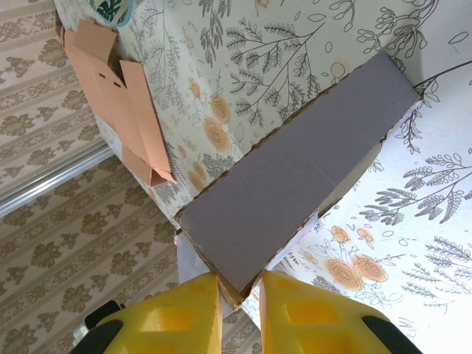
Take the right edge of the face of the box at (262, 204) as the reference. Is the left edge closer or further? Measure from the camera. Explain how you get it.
Normal (right, down, forward): [0.20, -0.31, -0.93]
Result: Closer.
